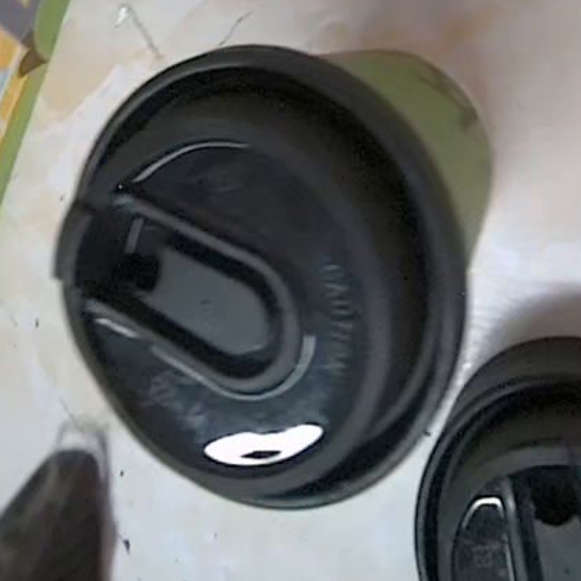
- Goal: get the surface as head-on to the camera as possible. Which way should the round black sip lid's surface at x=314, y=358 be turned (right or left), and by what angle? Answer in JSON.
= {"turn": "right", "degrees": 22}
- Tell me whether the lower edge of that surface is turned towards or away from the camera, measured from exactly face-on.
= away
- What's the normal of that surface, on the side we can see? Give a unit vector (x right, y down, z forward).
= (-0.38, 0.32, -0.87)
